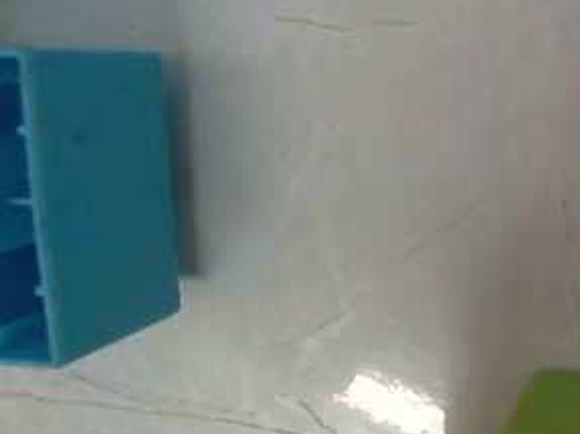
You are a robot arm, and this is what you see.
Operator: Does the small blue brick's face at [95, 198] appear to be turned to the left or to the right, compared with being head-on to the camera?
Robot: right
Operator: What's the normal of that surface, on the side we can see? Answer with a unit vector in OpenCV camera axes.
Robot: x=0.89, y=0.01, z=-0.45
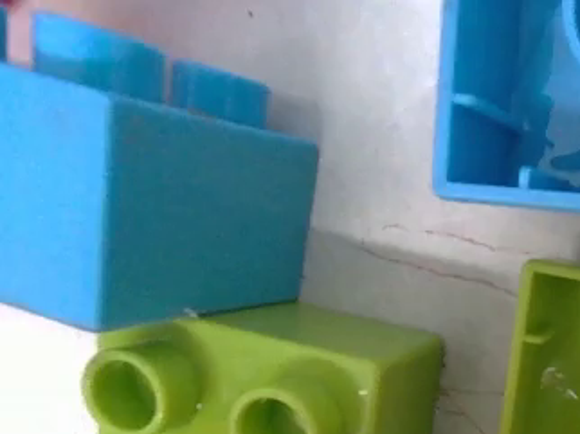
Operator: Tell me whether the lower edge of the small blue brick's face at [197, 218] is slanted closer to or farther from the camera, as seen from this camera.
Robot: farther
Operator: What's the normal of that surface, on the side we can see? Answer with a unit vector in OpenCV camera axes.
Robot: x=0.83, y=0.20, z=-0.51
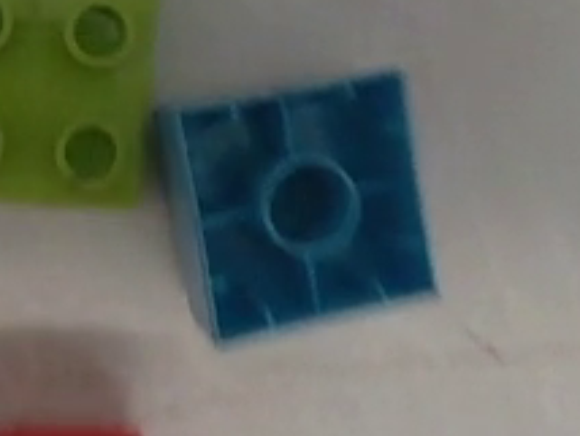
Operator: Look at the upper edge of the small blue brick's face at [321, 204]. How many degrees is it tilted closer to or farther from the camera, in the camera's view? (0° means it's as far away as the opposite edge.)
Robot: 5 degrees closer
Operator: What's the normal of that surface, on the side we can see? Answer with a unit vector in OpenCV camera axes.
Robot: x=0.19, y=0.10, z=-0.98
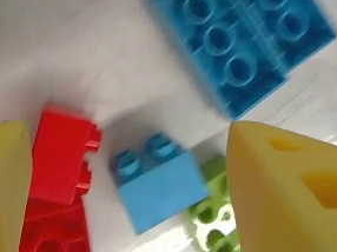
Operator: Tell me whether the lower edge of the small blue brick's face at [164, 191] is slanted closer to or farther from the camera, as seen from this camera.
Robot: farther
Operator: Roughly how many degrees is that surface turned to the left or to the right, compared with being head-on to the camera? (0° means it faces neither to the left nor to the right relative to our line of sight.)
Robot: 13 degrees right
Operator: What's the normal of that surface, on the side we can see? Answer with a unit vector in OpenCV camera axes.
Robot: x=0.23, y=0.15, z=-0.96
